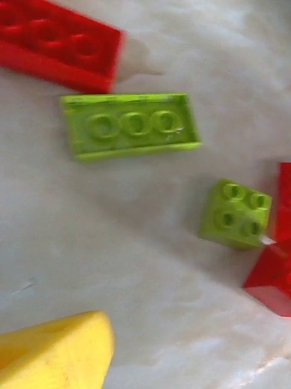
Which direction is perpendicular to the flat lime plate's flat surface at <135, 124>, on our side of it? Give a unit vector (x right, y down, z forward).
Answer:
(0.18, -0.26, -0.95)
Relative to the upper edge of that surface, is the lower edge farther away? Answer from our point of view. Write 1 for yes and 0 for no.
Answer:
0
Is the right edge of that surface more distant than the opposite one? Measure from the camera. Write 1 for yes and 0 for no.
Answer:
1
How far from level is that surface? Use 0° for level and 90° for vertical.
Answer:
1 deg
